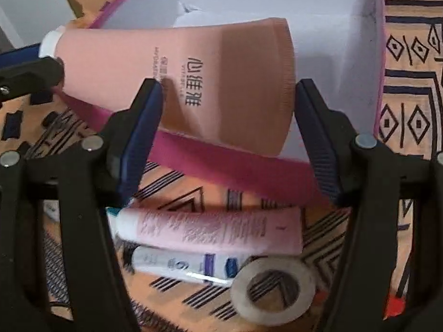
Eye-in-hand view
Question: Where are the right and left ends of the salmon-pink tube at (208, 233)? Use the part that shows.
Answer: (301, 228) and (115, 224)

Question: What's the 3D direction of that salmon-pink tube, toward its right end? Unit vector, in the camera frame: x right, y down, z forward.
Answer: [0.99, -0.04, -0.16]

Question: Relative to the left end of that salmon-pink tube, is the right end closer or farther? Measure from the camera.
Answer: closer

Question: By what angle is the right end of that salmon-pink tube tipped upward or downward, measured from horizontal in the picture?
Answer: downward by 1 degree

